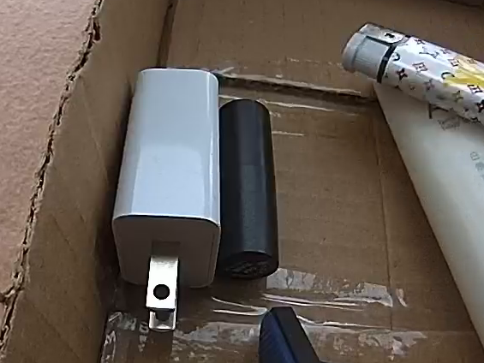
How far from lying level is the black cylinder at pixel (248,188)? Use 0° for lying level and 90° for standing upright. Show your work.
Ends: upper (243,99); lower (251,277)
Axis, lower to upper (right, down, forward): (-0.03, -0.81, 0.58)
Up: (0.12, -0.56, -0.82)
Result: 2°.
